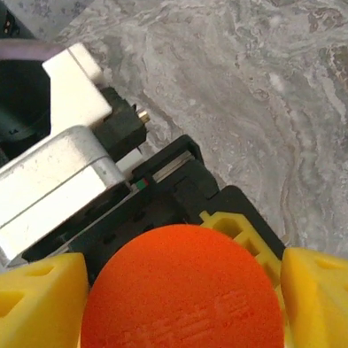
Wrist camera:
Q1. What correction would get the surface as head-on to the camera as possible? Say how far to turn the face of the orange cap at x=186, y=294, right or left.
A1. 0 deg

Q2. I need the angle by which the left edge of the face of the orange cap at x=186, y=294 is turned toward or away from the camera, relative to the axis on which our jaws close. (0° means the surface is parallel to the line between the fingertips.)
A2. 0 deg

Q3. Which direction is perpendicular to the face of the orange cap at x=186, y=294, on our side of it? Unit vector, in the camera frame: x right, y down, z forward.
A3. x=-0.03, y=-0.44, z=-0.90

